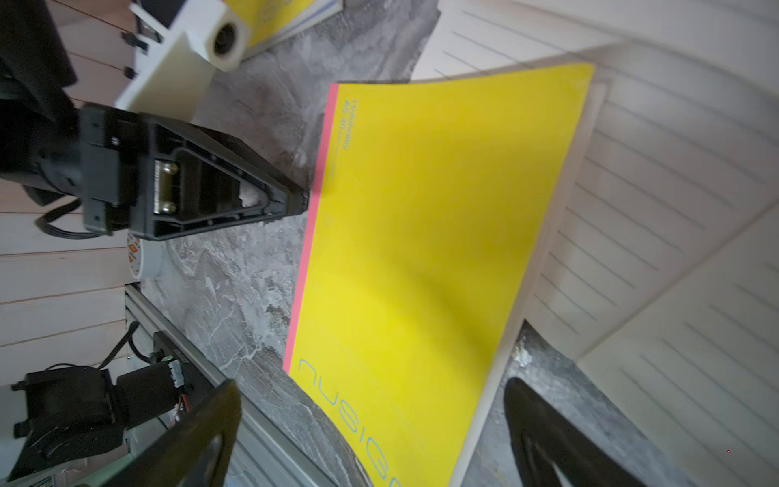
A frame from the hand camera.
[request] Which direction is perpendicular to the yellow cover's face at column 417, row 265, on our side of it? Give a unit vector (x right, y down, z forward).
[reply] (-0.57, 0.07, -0.82)
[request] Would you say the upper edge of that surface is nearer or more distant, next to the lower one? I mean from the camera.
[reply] Nearer.
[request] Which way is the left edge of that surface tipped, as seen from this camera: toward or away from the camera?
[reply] Away.
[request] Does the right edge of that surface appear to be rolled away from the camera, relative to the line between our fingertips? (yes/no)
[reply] No.
